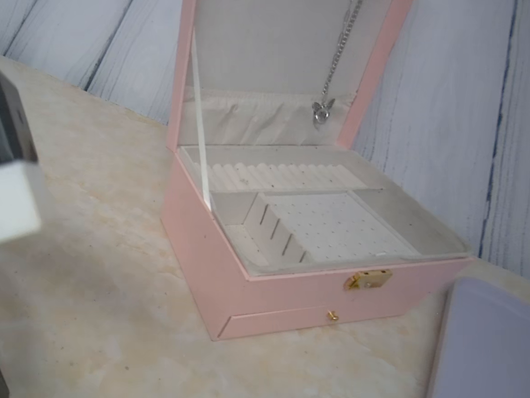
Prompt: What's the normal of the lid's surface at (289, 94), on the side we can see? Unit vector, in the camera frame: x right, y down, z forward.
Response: x=0.58, y=0.31, z=-0.75

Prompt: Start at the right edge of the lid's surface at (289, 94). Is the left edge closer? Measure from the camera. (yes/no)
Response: Yes

